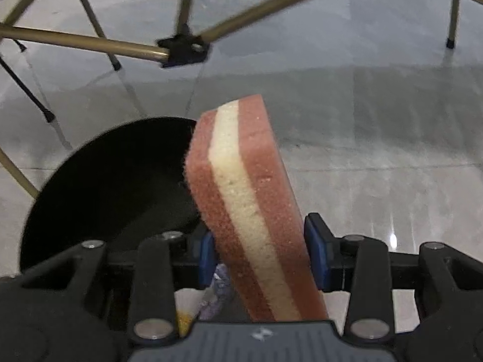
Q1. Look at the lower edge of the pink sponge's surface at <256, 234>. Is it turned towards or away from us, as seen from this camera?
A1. away from us

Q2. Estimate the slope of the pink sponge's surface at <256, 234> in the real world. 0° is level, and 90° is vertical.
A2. 60 deg

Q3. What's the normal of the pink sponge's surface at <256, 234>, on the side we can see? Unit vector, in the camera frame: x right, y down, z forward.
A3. x=0.00, y=0.42, z=-0.91

